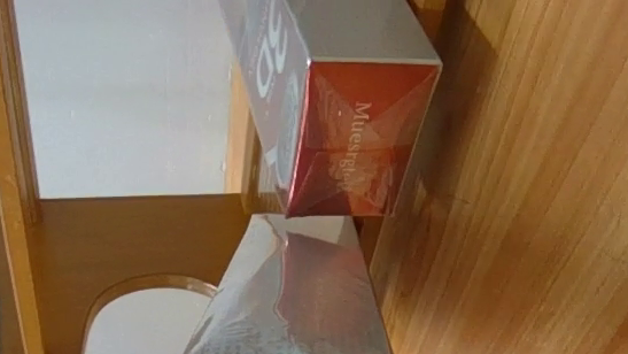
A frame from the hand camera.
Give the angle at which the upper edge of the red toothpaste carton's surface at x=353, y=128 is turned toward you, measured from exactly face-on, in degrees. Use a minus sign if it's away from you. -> 29
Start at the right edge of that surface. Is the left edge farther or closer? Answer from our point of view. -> closer
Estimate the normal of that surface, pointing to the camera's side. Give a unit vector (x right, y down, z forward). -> (0.20, 0.52, -0.83)
